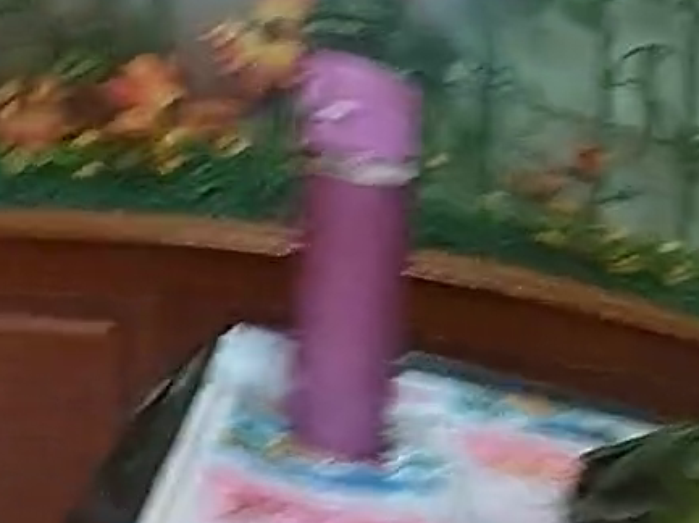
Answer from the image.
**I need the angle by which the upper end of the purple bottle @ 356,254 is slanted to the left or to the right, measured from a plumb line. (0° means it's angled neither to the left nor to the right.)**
left by 4°

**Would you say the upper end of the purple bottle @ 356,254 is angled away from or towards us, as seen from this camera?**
towards

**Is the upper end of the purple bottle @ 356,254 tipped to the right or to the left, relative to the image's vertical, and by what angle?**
right by 4°

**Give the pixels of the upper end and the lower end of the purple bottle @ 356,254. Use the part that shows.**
364,55 and 336,455

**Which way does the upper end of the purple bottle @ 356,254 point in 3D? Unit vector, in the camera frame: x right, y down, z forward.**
(0.11, -0.97, -0.20)

